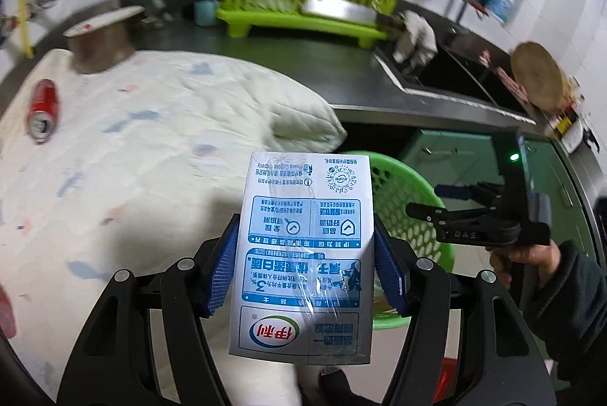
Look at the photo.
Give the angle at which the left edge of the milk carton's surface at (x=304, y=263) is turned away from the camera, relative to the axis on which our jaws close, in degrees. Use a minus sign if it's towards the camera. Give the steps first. Normal (right, down, forward): [-0.01, -0.35, -0.94]
Line between the fingertips: [1.00, 0.00, 0.01]
Result: 1
